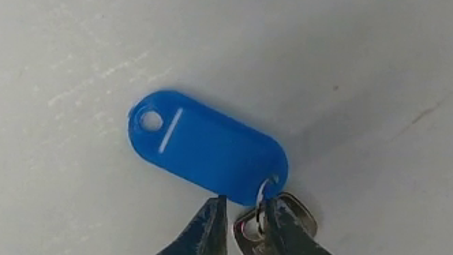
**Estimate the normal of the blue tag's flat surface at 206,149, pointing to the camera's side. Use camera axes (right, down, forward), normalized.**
x=0.02, y=0.13, z=-0.99

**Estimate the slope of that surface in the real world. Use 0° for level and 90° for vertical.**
1 degree

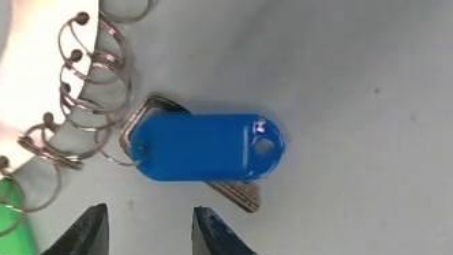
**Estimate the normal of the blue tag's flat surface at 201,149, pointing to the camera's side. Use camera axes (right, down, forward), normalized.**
x=-0.01, y=0.17, z=-0.99

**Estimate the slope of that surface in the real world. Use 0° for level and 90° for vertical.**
8 degrees

